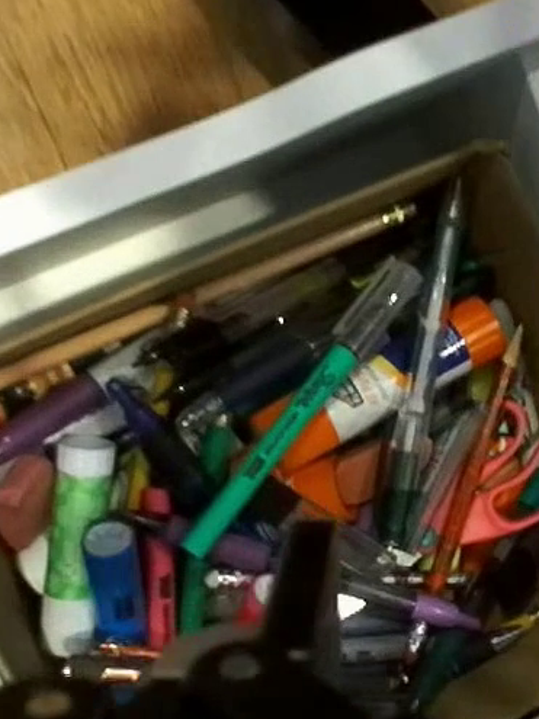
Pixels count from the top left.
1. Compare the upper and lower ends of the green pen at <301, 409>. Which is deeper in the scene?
Upper.
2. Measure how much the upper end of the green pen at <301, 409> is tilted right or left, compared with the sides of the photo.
Right by 38 degrees.
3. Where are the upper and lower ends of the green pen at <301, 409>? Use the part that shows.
<411, 266> and <190, 554>
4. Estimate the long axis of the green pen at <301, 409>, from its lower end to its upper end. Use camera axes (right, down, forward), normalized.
(0.60, -0.77, 0.21)
